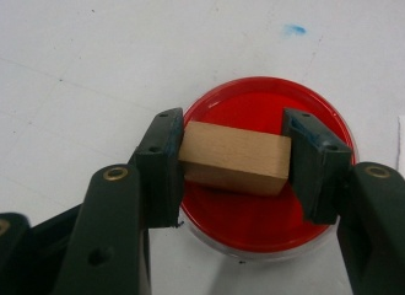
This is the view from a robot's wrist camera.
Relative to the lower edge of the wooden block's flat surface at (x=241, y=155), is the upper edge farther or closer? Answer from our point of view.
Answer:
farther
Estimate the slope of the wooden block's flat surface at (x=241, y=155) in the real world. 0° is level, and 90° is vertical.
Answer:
11°
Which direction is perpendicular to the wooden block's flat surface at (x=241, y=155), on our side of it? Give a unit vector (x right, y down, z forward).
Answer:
(0.01, -0.29, -0.96)
